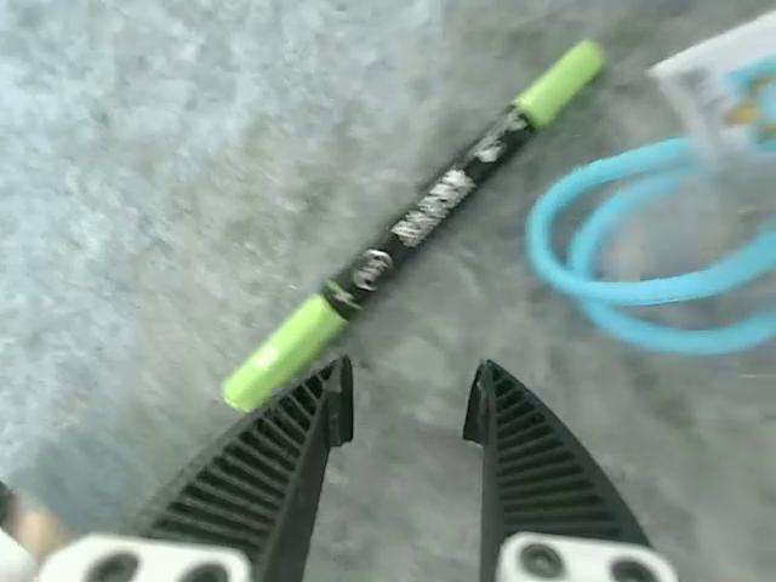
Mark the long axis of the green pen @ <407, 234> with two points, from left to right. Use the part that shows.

<231, 407> and <598, 45>

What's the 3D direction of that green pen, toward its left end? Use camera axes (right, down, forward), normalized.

(-0.71, 0.70, 0.06)

